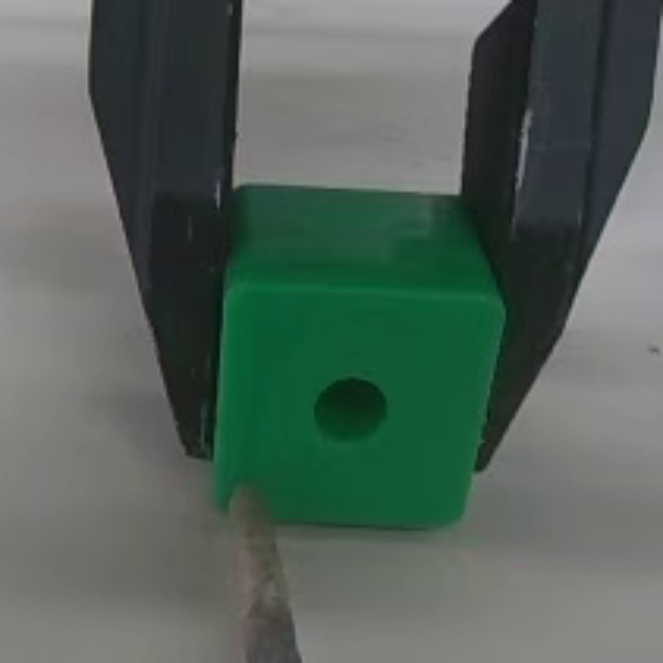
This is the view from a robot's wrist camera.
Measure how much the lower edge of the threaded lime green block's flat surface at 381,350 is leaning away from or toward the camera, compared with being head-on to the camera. 26° away from the camera
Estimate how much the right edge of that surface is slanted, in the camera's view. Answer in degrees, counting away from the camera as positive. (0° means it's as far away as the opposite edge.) 3
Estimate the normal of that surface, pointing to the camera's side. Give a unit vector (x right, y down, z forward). x=0.02, y=0.43, z=-0.90
